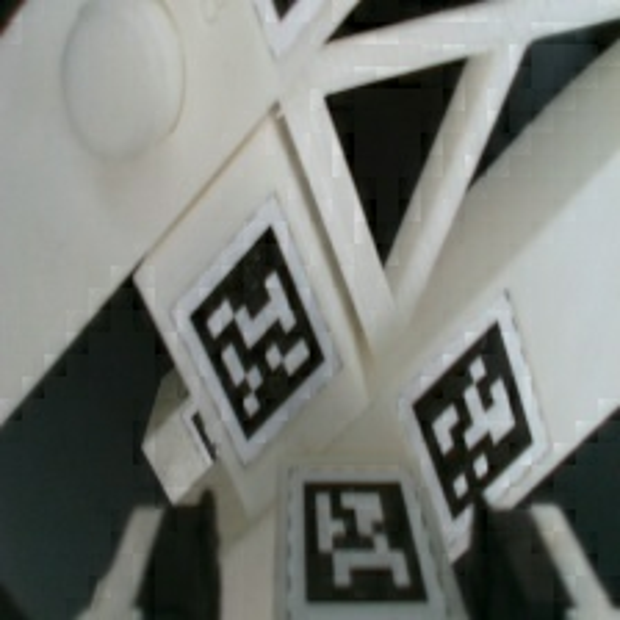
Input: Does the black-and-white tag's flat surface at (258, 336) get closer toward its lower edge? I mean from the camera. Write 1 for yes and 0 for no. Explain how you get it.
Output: Normal (right, down, forward): x=0.02, y=0.37, z=-0.93
Result: 0
